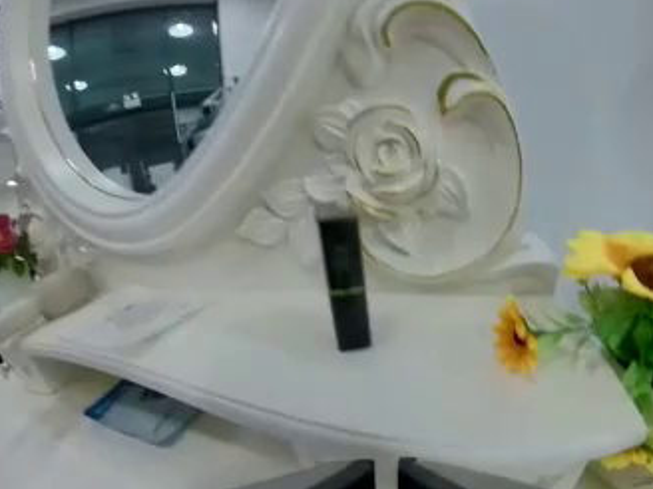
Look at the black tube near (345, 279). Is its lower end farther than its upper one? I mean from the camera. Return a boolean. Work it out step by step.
Ends: lower (355, 350); upper (337, 206)
Axis, upper to lower (right, down, forward): [0.13, 0.96, 0.23]
Result: true
